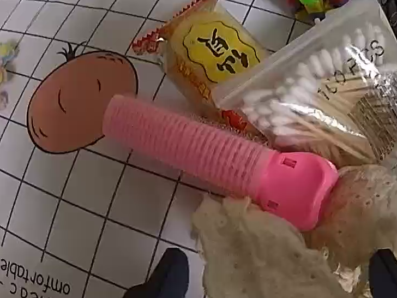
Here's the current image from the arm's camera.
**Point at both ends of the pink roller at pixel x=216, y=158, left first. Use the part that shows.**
x=105, y=111 and x=328, y=204

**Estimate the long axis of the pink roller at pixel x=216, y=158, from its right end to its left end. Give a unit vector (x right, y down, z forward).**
(-0.85, -0.35, 0.40)

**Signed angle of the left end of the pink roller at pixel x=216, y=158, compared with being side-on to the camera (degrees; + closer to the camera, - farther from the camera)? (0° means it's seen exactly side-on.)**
-23

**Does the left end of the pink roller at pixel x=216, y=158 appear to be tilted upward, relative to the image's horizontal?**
yes

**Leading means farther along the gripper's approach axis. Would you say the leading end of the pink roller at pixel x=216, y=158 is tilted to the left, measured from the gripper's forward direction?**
yes

